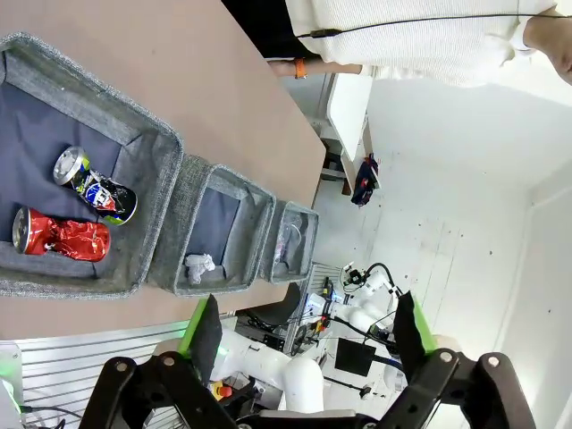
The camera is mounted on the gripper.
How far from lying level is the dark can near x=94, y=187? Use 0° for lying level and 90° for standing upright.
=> 12°
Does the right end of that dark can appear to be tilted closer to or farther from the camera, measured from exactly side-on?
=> farther
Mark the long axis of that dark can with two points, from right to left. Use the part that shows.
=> x=131, y=217 and x=59, y=156
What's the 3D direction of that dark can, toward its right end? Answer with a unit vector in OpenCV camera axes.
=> x=0.42, y=0.55, z=0.73
